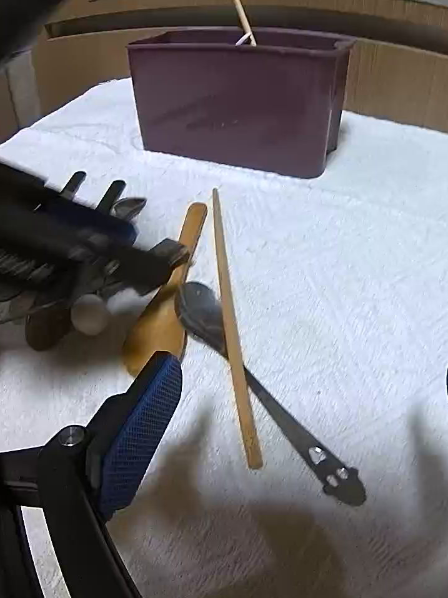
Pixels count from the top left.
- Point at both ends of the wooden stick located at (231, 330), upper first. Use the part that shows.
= (214, 188) and (256, 469)
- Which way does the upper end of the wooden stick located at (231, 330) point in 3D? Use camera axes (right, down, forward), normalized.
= [-0.09, -0.73, 0.68]
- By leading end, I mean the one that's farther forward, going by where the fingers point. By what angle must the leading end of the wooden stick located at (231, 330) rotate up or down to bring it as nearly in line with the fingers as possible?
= Turn it down by 26°.
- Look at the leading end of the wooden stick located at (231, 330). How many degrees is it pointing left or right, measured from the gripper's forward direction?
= Left by 16°.
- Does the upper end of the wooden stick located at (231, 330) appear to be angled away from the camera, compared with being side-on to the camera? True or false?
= True.
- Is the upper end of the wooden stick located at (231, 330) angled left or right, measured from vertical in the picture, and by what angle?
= Left by 8°.
